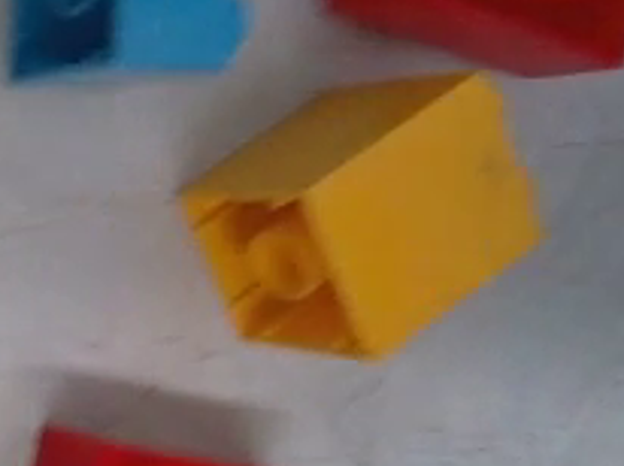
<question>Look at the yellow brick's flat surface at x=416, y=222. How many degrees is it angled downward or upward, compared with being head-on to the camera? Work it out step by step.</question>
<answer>Normal (right, down, forward): (0.66, 0.03, -0.75)
Result: Downward by 3 degrees.</answer>
